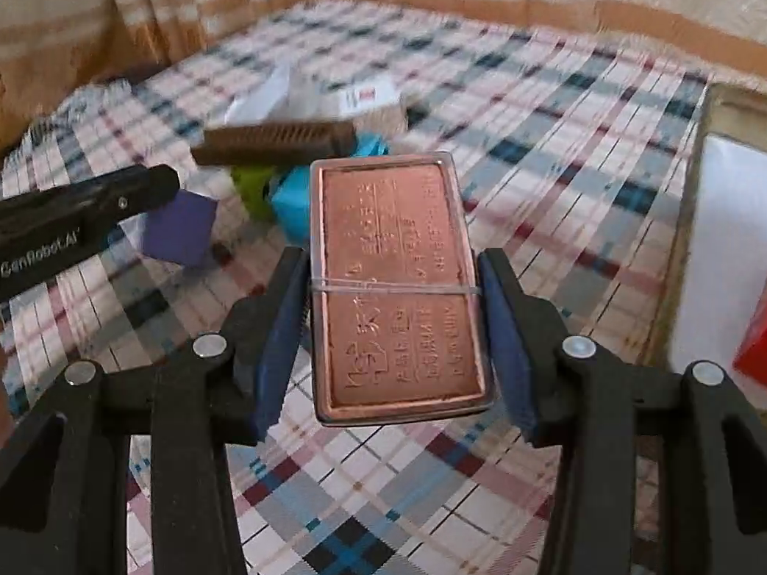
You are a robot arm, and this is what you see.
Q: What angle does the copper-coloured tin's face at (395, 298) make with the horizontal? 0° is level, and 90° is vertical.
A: 19°.
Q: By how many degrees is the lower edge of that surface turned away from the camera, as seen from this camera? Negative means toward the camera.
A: -19
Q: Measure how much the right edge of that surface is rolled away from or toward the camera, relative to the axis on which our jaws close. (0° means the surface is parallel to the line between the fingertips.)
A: 1° toward the camera.
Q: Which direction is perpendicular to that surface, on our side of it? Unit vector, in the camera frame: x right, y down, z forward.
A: x=-0.02, y=-0.34, z=-0.94
